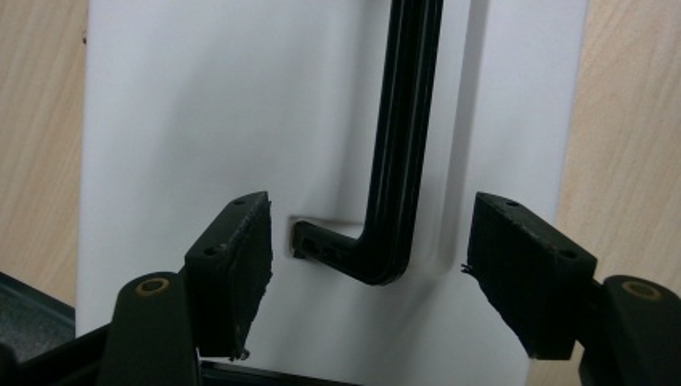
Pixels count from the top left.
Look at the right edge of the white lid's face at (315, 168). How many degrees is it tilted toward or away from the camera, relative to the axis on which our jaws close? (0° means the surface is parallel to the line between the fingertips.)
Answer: Toward by 2°
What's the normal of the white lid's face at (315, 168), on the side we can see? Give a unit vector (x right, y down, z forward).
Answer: (-0.03, 0.08, -1.00)
